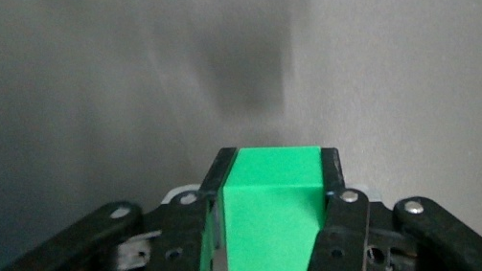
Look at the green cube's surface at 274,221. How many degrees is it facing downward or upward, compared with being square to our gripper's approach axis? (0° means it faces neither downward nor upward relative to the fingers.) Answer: Down by 1 degree
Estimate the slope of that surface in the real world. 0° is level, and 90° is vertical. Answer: 6 degrees
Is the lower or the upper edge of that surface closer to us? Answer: Upper
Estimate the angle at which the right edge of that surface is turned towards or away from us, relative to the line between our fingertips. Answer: Away by 4 degrees
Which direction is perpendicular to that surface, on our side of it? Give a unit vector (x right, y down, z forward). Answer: (-0.08, 0.33, -0.94)
